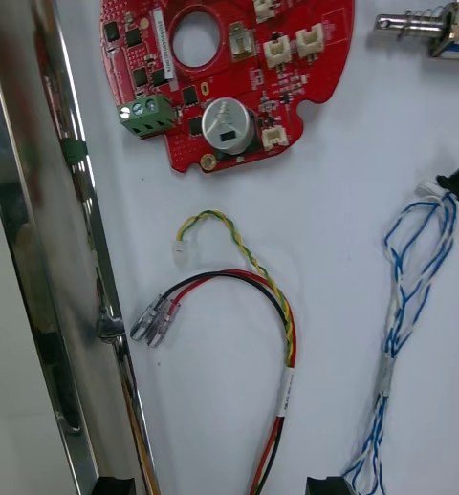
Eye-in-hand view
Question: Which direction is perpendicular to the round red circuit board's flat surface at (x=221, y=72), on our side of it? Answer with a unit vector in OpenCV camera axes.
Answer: x=-0.20, y=0.12, z=-0.97

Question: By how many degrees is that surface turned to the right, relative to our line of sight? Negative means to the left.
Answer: -14

